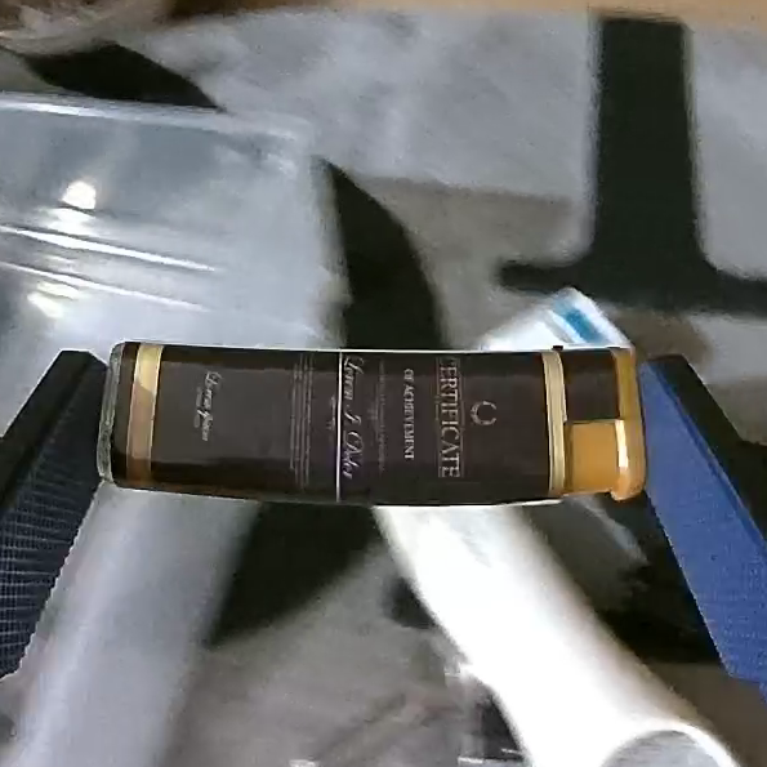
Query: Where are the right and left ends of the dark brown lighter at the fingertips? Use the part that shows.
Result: column 644, row 423 and column 99, row 418
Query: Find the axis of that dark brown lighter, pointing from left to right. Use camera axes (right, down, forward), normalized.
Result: [1.00, 0.01, -0.01]
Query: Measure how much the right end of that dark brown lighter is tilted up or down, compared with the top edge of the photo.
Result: 1 deg down.
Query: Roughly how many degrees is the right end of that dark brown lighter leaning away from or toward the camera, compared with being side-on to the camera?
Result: 1 deg toward.
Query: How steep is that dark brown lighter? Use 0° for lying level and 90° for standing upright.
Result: 5 deg.
